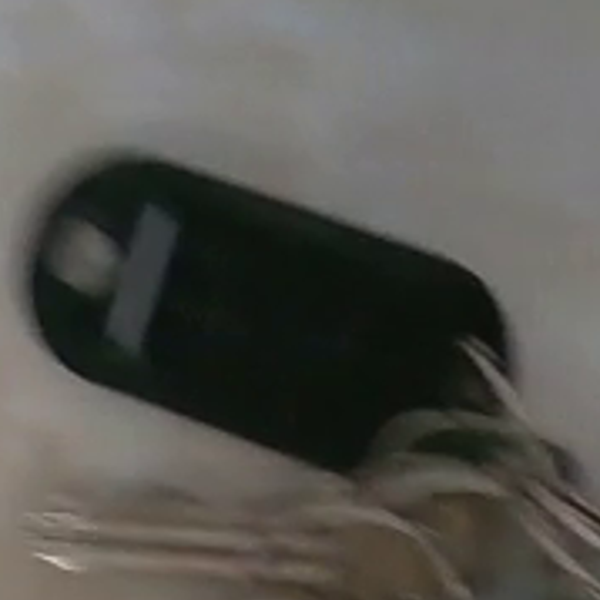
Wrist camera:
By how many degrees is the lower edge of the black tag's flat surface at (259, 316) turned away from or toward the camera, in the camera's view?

8 deg toward the camera

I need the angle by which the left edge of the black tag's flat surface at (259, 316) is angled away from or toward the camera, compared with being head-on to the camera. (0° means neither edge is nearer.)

6 deg away from the camera

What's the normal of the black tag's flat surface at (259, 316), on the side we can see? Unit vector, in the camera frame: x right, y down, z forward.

x=-0.07, y=-0.16, z=-0.99

